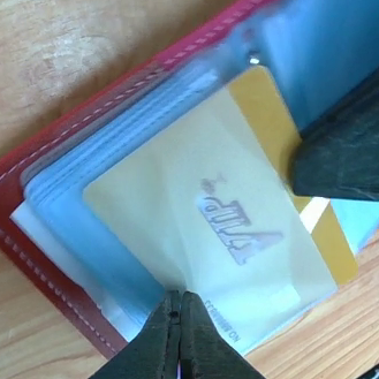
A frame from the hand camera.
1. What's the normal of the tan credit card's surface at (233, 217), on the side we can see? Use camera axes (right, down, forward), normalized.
[0.33, 0.35, -0.88]
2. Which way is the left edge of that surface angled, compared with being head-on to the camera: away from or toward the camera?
toward the camera
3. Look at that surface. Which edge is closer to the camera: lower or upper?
the upper edge
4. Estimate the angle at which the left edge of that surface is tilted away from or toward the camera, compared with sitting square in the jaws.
19° toward the camera
